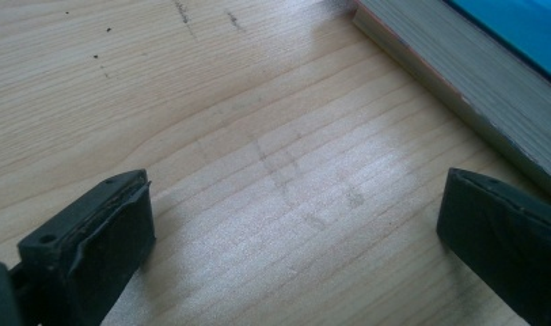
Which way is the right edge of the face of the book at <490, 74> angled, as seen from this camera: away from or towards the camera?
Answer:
towards
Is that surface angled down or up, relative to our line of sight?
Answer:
down
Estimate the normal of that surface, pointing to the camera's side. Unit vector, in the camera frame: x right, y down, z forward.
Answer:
x=-0.88, y=0.45, z=-0.17
